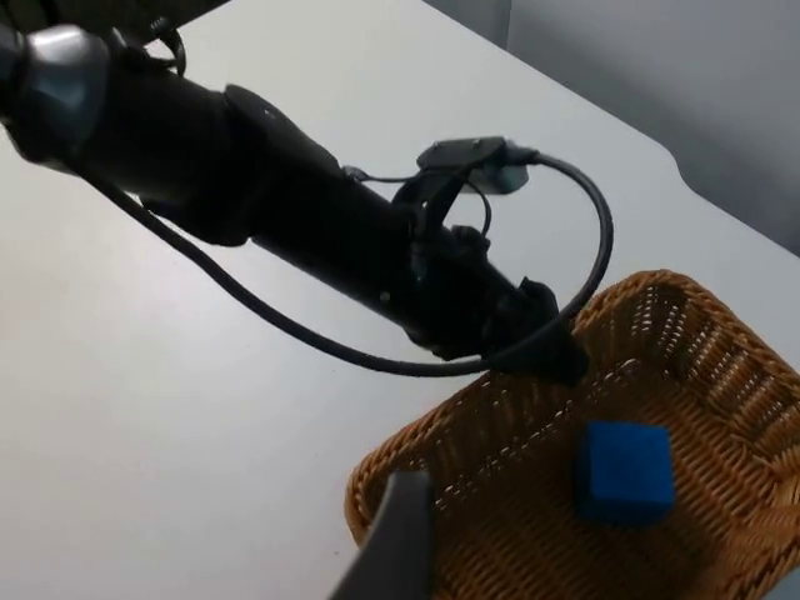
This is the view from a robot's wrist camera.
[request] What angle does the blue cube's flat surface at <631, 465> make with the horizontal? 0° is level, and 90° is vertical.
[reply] 2°.
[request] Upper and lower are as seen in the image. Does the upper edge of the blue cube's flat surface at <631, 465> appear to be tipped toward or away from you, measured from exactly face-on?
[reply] Away.
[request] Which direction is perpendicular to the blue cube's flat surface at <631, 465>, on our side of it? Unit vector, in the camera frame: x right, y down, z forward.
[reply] (-0.02, -0.56, -0.83)
